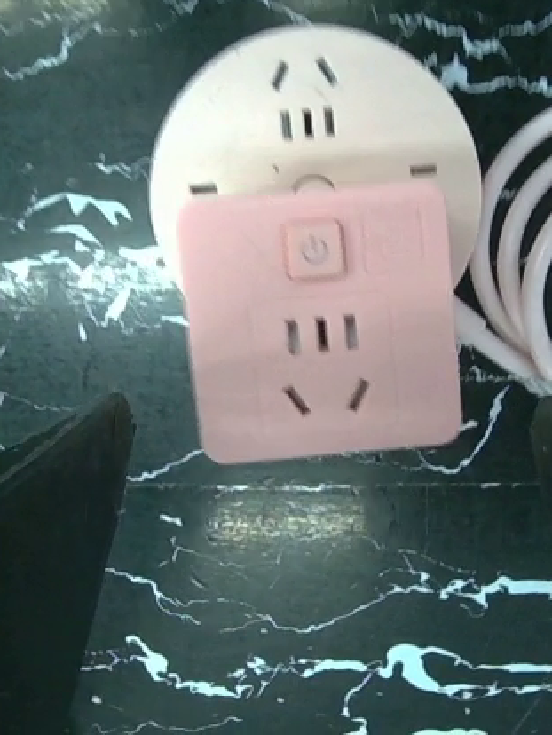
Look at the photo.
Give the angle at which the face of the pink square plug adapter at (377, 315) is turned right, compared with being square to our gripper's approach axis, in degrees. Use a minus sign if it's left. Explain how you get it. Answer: Normal (right, down, forward): [-0.09, 0.22, -0.97]
Fingers: [0.05, -0.81, 0.59]
Result: 0
